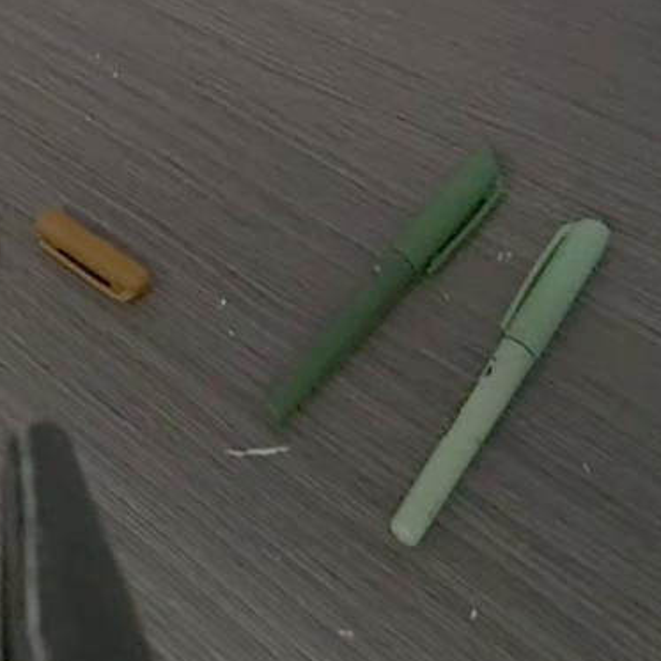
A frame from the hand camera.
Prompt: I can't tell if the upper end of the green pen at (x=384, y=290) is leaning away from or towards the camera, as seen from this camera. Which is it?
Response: Away.

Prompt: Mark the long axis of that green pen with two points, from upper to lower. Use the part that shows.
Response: (x=500, y=161) and (x=268, y=418)

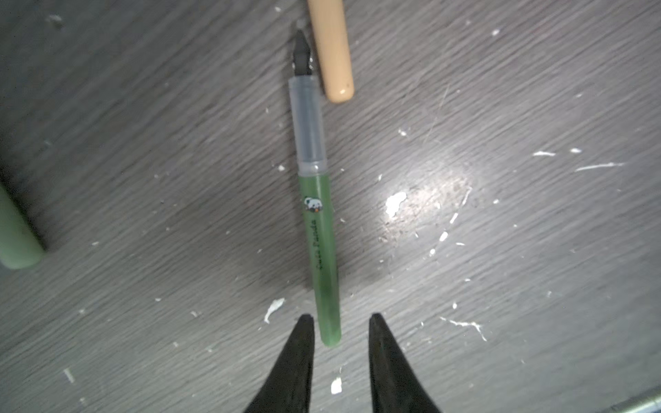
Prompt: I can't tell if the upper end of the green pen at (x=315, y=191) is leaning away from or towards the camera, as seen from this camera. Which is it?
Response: Towards.

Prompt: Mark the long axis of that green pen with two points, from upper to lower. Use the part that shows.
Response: (x=298, y=30) and (x=332, y=346)

